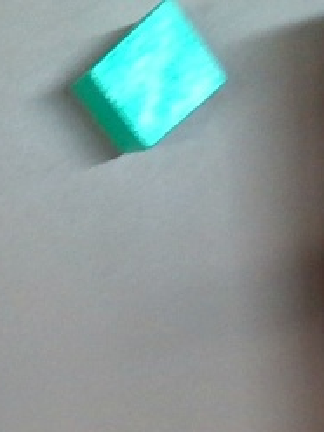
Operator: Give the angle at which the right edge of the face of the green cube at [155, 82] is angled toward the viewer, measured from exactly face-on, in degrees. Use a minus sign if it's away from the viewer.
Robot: -15
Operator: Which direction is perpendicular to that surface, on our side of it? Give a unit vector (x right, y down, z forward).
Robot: [0.28, 0.05, -0.96]
